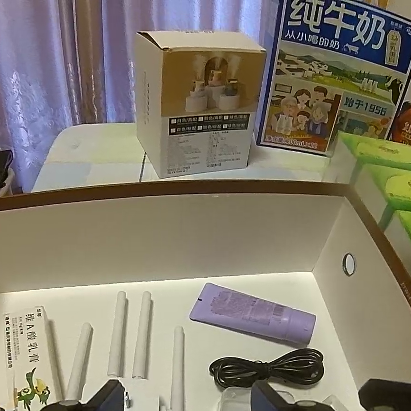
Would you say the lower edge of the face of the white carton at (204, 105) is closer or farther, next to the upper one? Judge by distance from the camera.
farther
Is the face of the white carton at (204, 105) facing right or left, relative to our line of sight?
right
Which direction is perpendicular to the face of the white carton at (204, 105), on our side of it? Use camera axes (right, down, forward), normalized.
(0.35, 0.61, -0.71)
